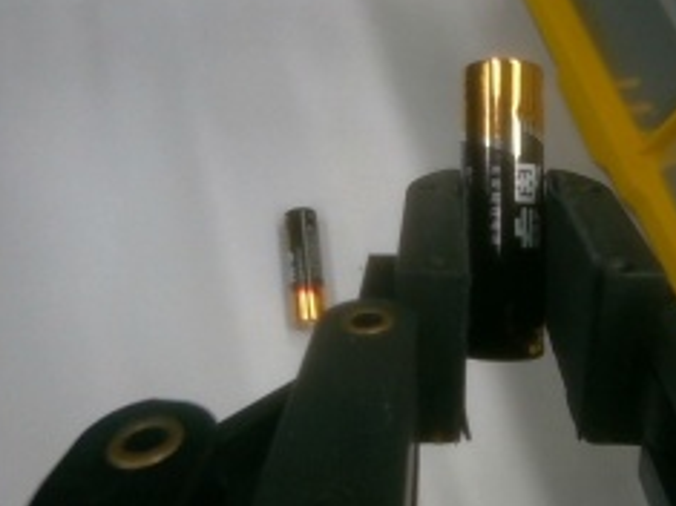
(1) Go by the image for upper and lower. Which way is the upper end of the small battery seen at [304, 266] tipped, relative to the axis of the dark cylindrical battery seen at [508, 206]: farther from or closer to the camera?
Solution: farther
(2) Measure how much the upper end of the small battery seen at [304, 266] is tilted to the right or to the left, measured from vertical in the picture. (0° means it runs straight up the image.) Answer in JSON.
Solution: {"direction": "left", "degrees": 4}
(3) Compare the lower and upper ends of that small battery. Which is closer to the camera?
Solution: lower
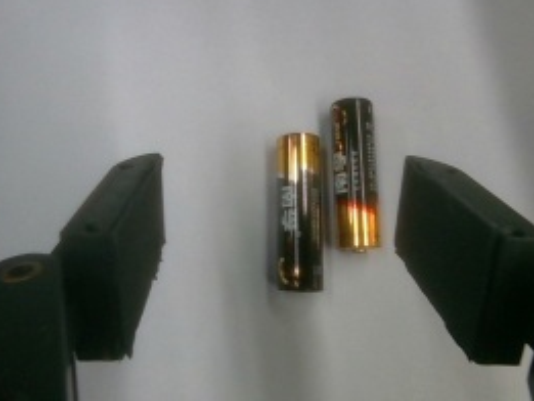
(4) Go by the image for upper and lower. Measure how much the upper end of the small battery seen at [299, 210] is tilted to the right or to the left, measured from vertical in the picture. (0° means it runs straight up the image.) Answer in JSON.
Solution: {"direction": "none", "degrees": 0}
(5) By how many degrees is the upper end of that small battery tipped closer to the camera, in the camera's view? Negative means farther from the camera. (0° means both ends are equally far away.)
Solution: -6
